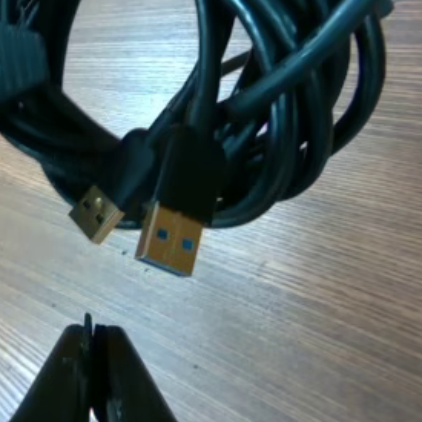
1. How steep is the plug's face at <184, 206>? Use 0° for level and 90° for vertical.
59 degrees
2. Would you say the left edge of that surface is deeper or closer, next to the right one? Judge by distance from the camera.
closer
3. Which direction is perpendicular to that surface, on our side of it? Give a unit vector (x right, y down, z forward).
[0.53, -0.01, -0.85]
